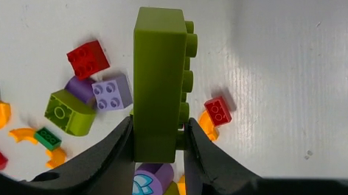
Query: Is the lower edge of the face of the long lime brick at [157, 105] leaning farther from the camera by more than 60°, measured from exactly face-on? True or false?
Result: false
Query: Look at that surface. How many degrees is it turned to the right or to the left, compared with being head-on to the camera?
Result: to the left by 3°
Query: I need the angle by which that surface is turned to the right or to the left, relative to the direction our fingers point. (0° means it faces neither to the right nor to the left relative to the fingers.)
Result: to the right by 1°
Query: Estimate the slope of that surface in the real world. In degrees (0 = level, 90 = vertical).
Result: 26°
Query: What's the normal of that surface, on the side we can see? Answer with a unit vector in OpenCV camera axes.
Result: x=0.01, y=0.56, z=-0.83
